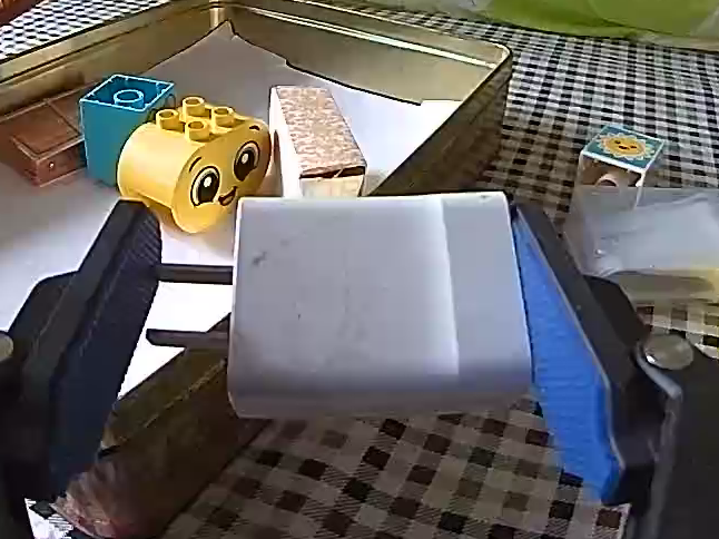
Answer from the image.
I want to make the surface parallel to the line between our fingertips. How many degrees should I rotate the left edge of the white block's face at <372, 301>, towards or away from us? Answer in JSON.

{"turn": "towards", "degrees": 2}

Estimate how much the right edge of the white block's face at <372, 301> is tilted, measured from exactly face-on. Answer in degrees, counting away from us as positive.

2

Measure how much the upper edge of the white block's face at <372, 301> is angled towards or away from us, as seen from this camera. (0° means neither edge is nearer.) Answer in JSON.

{"direction": "away", "degrees": 21}

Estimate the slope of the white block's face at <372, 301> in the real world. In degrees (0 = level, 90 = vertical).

28 degrees.

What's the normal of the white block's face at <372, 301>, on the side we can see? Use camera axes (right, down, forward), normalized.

[0.01, -0.40, -0.92]

